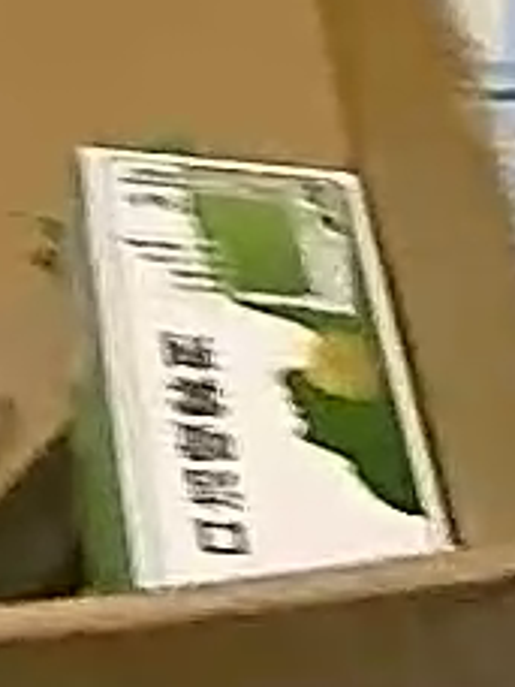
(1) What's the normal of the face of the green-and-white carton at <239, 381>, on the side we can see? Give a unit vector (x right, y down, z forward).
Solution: x=0.22, y=-0.68, z=-0.70
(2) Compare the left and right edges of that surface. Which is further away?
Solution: The right edge
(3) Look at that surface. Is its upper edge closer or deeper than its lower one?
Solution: Deeper
